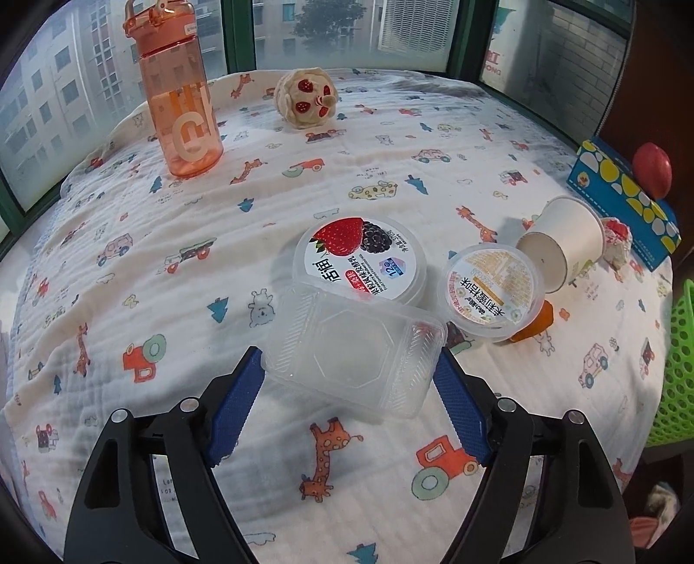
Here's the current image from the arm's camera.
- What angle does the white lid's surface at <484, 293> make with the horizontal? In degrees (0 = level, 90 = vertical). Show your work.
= Normal (right, down, forward): (-0.20, -0.46, -0.86)
Up: (0.03, -0.54, -0.84)
Result: 14°
